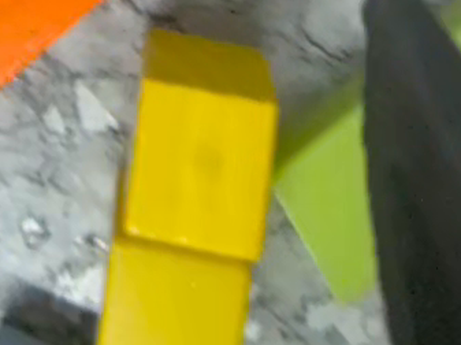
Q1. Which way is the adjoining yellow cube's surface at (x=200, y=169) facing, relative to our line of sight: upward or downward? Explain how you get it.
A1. Normal (right, down, forward): x=0.08, y=0.41, z=-0.91
Result: downward

